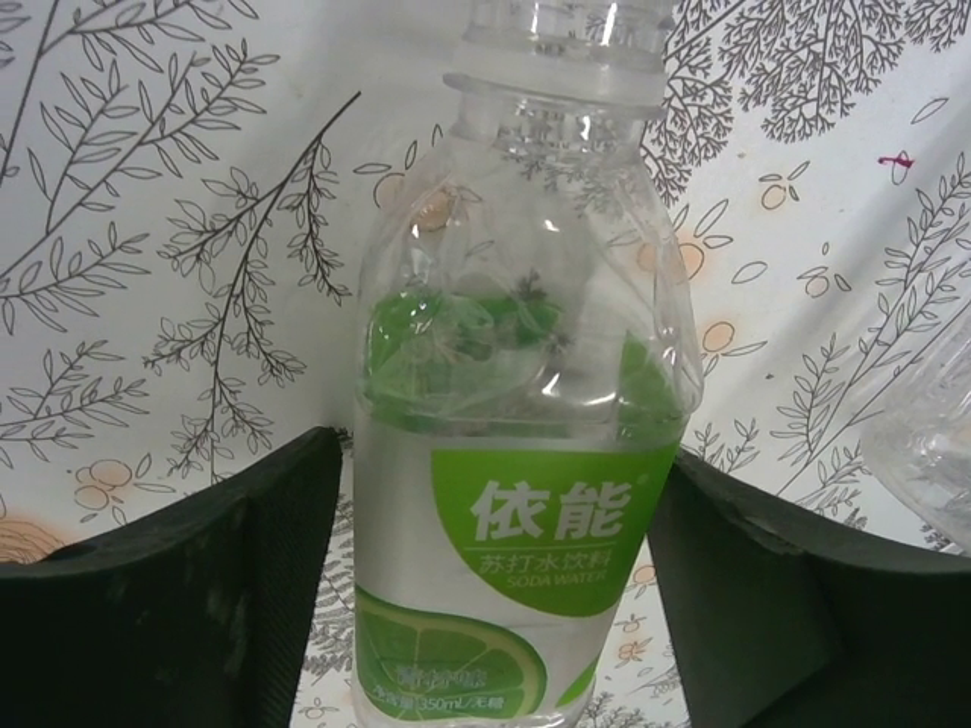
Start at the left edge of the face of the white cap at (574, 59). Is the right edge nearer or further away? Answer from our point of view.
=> further away
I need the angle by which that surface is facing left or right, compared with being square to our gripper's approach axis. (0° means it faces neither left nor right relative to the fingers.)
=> 8° right
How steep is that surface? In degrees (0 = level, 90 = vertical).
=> 0°
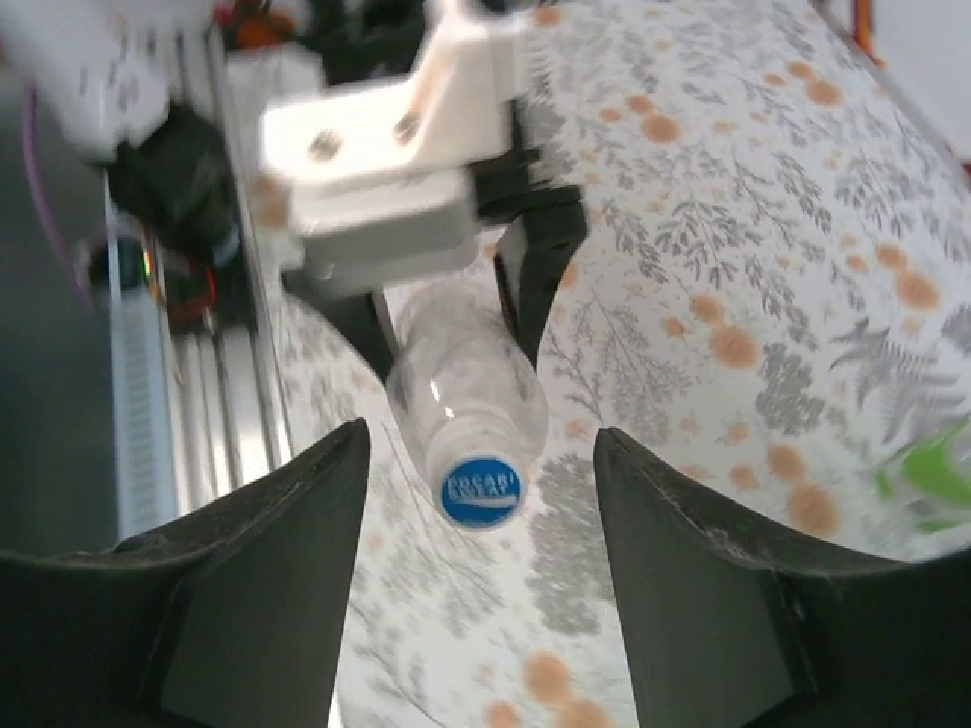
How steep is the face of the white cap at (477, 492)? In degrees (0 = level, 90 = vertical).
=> 40°
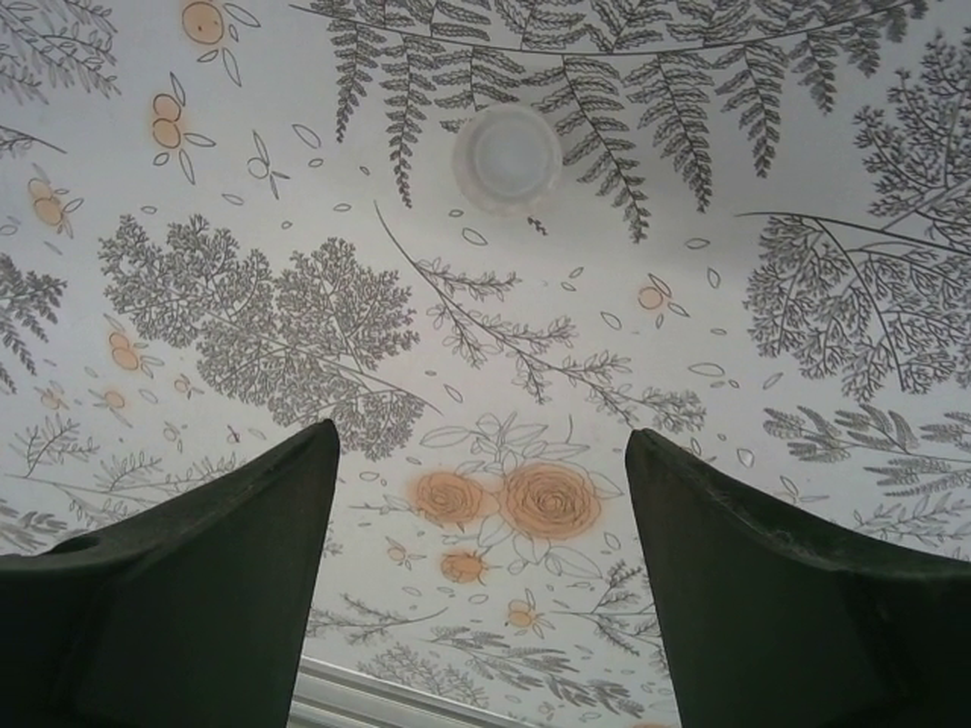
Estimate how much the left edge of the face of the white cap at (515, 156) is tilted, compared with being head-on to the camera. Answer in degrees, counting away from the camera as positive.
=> 16
